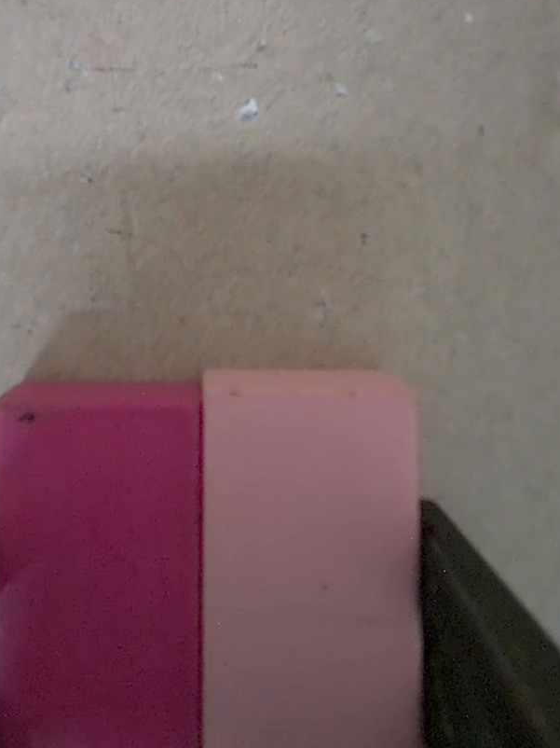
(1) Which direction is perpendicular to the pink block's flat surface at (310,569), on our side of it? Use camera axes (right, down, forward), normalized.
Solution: (0.14, 0.16, -0.98)
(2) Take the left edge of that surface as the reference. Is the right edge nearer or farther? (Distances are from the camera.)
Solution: Farther.
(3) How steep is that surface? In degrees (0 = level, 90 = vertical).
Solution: 1°.
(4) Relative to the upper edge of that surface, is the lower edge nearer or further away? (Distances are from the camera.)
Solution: Further away.
